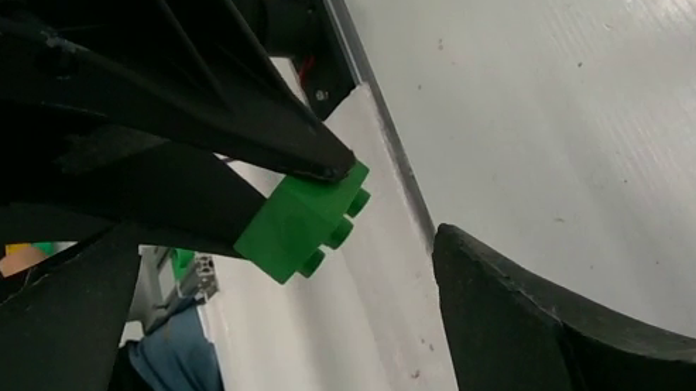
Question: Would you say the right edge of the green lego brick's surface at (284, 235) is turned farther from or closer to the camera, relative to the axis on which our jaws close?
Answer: closer to the camera

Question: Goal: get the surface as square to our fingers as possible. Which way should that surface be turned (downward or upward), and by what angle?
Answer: turn it downward by 25 degrees

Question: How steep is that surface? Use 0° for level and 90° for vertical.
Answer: 40 degrees

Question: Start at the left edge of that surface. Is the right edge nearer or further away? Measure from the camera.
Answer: nearer

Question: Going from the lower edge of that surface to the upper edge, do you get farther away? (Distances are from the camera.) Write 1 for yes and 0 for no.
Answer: 0

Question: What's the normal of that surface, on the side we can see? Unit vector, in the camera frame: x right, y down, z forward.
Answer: x=-0.32, y=0.44, z=-0.84

